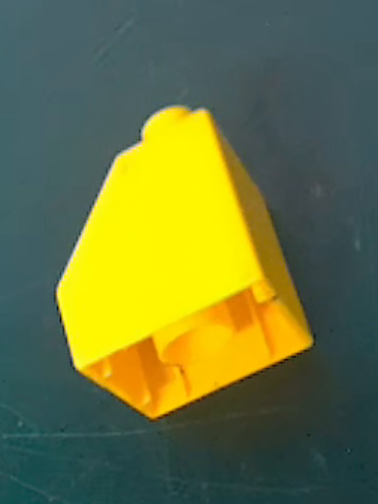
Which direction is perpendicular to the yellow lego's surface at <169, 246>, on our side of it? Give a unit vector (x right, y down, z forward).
(-0.34, -0.35, -0.87)

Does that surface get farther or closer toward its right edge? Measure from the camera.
closer

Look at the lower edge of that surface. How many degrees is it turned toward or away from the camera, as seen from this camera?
toward by 22 degrees

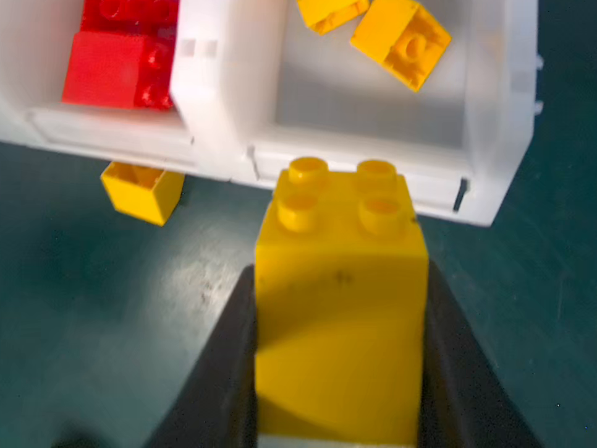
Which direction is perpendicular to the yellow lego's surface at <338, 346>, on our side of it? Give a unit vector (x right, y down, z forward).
(-0.06, 0.40, -0.91)

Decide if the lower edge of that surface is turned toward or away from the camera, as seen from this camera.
away

